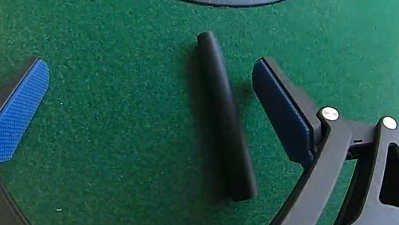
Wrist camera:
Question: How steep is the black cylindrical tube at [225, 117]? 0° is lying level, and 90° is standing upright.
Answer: 0°

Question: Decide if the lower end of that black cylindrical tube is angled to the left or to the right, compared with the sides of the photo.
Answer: to the right

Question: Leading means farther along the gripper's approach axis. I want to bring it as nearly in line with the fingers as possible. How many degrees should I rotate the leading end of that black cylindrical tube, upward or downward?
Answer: turn it downward by 40°

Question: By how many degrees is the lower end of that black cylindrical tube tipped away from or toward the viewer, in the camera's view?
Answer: toward the viewer by 3°

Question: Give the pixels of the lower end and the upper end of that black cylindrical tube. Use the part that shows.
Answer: [242, 201] and [204, 32]

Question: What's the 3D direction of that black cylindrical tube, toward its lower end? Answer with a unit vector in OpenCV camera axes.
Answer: x=0.21, y=0.97, z=-0.09

